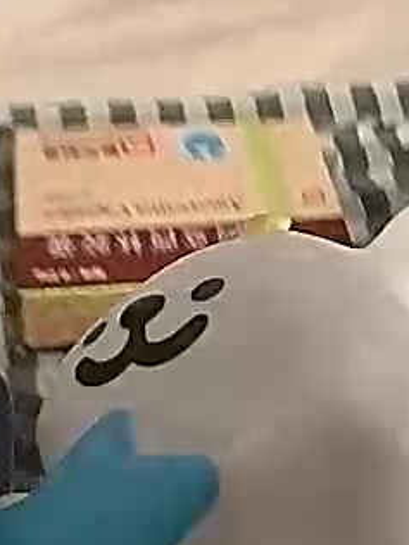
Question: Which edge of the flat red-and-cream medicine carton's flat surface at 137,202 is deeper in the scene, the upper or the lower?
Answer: The upper edge.

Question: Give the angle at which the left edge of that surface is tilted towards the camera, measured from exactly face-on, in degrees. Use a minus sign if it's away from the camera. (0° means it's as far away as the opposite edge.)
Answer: 2

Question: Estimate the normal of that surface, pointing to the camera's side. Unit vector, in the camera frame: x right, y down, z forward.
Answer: x=0.07, y=-0.65, z=-0.75

